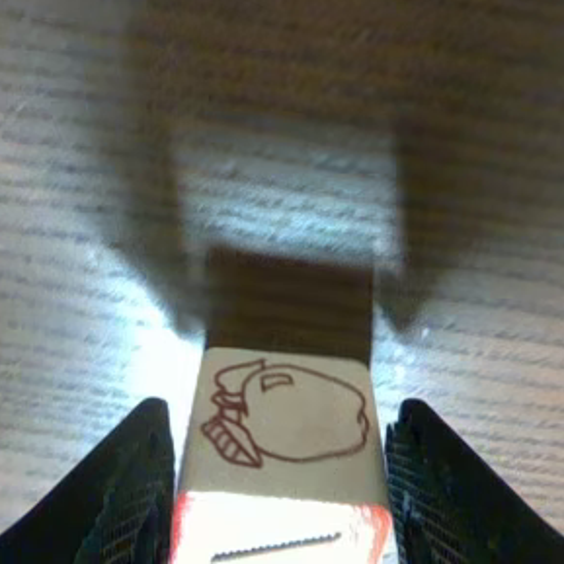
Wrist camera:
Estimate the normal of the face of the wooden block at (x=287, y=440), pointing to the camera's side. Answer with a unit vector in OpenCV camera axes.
(0.13, -0.83, -0.54)
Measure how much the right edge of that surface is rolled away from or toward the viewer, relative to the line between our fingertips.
away by 7°
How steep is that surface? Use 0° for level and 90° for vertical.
89°
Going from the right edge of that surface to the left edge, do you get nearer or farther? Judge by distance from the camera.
nearer
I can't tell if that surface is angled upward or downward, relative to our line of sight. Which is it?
up
